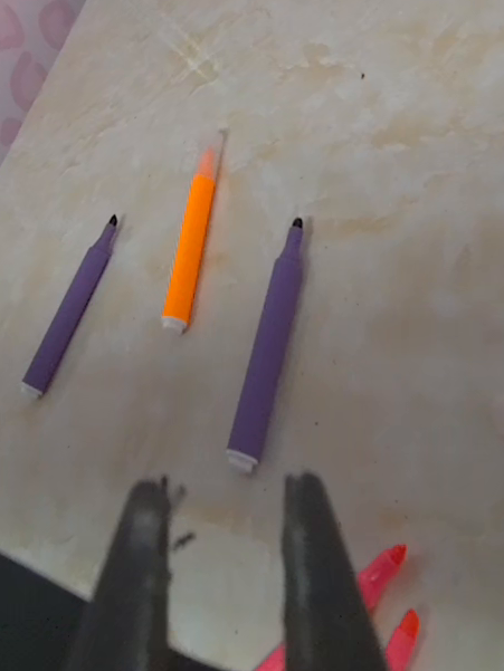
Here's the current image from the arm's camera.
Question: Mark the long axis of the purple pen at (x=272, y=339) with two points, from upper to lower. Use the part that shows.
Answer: (x=301, y=218) and (x=240, y=470)

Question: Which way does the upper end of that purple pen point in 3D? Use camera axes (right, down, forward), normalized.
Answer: [0.27, -0.92, 0.30]

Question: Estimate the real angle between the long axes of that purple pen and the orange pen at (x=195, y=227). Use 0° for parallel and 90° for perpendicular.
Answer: 10 degrees

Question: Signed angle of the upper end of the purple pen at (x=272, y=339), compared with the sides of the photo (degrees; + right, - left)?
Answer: 14

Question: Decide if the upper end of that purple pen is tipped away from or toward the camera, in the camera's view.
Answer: away from the camera

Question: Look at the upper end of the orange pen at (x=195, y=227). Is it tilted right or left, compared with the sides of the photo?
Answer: right

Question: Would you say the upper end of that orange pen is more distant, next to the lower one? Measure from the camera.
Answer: yep

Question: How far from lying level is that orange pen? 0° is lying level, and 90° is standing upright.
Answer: 2 degrees

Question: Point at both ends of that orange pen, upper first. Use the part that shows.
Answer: (x=216, y=130) and (x=173, y=329)

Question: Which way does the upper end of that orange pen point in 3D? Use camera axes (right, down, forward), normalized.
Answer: [0.15, -0.89, 0.43]

